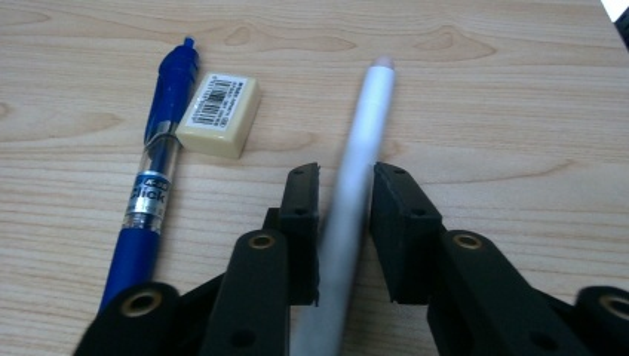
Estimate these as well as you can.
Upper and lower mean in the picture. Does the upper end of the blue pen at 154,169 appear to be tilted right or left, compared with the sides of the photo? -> right
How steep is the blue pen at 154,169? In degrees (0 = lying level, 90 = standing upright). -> 0°
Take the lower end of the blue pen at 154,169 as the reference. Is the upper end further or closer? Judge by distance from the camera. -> further
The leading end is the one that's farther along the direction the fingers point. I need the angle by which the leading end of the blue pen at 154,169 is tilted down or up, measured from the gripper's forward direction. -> 43° up
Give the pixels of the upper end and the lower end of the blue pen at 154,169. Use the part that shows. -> 185,36 and 123,309
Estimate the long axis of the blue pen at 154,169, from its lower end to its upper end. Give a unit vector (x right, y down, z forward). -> x=-0.05, y=-0.87, z=0.49
